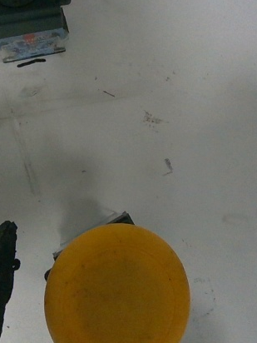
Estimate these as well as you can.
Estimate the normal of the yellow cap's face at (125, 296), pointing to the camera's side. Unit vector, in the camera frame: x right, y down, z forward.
x=0.13, y=-0.20, z=-0.97
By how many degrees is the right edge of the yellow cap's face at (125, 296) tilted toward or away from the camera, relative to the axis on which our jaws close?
Away by 5°.
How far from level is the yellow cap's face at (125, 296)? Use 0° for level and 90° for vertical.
7°.
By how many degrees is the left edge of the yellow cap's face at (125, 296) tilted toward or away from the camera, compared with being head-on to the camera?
Toward by 7°.
